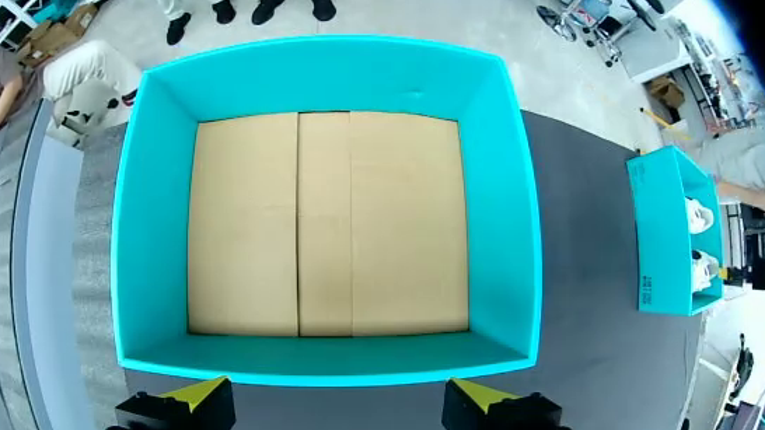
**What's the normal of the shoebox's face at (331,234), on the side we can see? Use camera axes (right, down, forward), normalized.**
(0.16, -0.19, -0.97)

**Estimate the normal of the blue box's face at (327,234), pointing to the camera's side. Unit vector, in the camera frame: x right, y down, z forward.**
(0.16, -0.19, -0.97)

